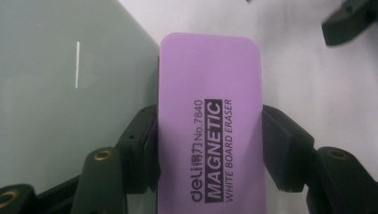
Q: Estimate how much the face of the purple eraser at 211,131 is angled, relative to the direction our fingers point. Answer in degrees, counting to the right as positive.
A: 7
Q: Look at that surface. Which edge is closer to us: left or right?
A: The left edge
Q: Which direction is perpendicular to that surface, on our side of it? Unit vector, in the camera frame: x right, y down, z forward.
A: (0.10, -0.16, -0.98)
